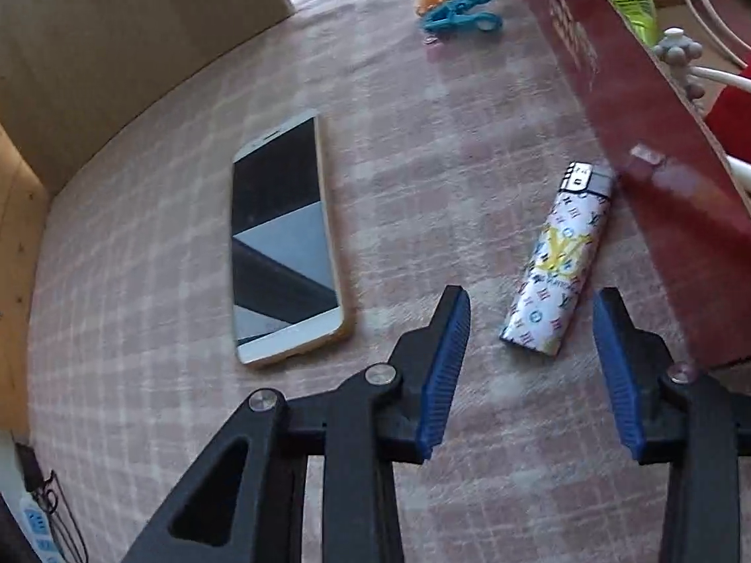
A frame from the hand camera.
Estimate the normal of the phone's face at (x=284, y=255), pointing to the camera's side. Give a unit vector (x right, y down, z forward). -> (-0.46, -0.28, -0.84)
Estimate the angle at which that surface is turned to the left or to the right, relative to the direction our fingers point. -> Left by 11 degrees
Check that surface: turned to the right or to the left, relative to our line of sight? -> Left
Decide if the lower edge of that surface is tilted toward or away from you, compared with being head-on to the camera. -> Toward
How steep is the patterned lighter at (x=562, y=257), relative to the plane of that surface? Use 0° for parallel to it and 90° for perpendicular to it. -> 0 degrees
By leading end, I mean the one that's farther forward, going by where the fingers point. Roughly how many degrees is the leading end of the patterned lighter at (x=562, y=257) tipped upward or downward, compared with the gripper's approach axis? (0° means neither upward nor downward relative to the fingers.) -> Up by 49 degrees
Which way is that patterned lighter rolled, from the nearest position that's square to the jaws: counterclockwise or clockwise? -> CW
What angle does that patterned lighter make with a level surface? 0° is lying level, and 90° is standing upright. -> 0 degrees
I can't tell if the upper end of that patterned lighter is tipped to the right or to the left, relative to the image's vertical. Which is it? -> Right
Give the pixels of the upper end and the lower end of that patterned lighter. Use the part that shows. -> (x=594, y=163) and (x=528, y=351)
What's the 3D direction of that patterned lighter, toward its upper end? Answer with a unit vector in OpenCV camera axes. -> (0.43, -0.90, 0.06)
